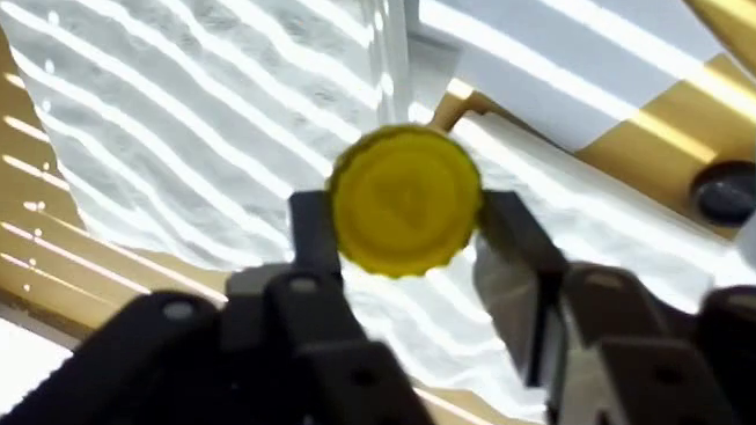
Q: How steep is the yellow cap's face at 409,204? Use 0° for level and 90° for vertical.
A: 32 degrees.
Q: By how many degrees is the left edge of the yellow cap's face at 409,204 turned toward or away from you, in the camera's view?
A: Toward me by 9 degrees.
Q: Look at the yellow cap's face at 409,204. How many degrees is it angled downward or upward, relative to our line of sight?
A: Downward by 14 degrees.
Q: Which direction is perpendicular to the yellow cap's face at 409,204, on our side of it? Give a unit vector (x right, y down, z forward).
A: [0.11, 0.26, -0.96]
